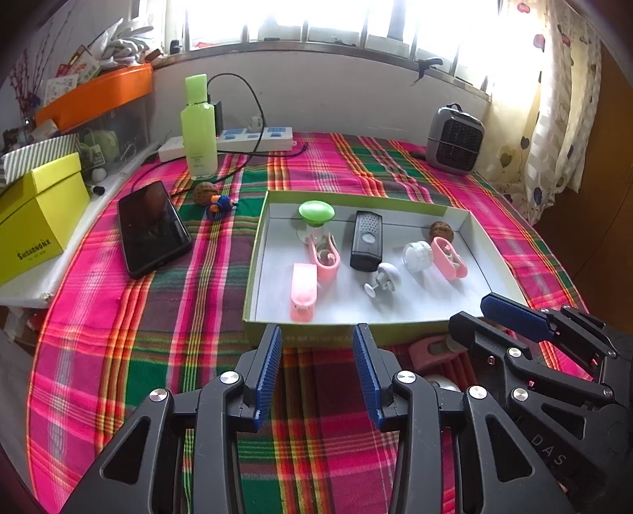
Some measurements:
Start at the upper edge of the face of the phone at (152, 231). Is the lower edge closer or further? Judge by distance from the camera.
Closer
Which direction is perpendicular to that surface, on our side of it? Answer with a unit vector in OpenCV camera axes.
(0.12, -0.65, -0.75)
